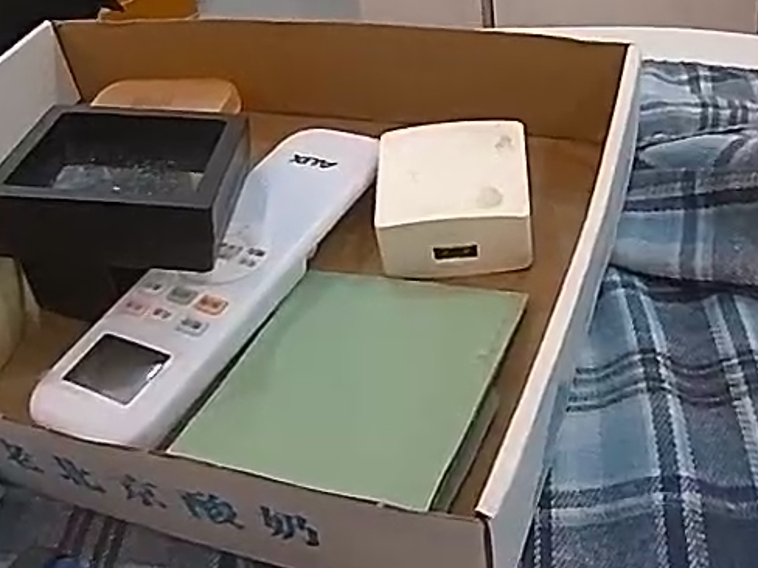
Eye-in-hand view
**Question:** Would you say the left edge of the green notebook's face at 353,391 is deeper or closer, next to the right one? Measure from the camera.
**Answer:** deeper

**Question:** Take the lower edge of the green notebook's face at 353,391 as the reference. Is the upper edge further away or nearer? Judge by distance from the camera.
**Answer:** further away

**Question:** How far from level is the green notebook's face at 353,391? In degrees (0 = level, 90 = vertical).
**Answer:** 2 degrees

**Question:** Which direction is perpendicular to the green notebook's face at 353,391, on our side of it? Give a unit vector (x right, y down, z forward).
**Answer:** x=-0.13, y=-0.79, z=-0.60

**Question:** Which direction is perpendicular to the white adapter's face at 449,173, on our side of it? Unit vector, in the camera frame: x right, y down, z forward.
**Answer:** x=-0.16, y=-0.72, z=-0.68

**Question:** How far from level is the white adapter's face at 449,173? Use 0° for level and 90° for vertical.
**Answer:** 5 degrees

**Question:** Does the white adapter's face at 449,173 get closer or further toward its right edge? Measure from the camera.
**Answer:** closer

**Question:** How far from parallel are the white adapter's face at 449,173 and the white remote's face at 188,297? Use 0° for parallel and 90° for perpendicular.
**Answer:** 5 degrees

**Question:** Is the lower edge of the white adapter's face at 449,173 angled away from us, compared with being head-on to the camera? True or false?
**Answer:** false

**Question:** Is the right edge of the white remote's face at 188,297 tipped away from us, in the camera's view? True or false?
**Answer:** false

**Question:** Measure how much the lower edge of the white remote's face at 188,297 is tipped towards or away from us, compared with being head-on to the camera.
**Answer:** 49 degrees towards us

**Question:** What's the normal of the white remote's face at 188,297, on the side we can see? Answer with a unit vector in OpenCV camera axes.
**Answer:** x=-0.08, y=-0.75, z=-0.66

